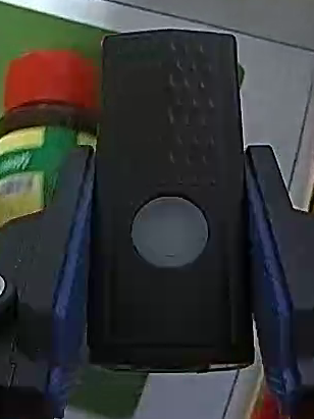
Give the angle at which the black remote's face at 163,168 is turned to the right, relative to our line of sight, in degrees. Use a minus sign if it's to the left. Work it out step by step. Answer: Normal (right, down, forward): x=-0.06, y=-0.29, z=-0.96
Result: -3
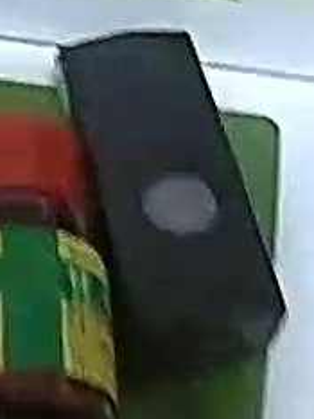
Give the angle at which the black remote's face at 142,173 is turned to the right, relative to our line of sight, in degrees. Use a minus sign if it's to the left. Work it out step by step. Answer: Normal (right, down, forward): x=0.11, y=-0.57, z=-0.81
Result: 7
